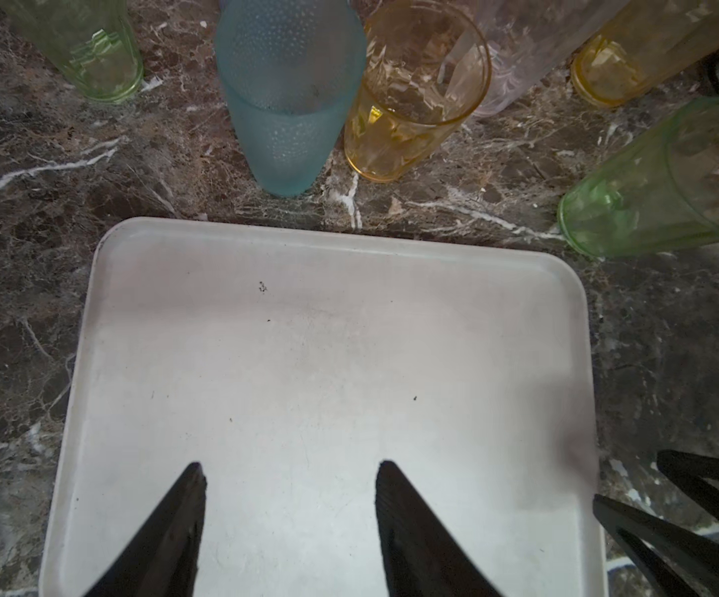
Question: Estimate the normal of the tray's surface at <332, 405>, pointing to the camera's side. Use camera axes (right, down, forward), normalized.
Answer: x=0.23, y=-0.15, z=-0.96

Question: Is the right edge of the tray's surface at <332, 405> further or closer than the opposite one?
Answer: Further

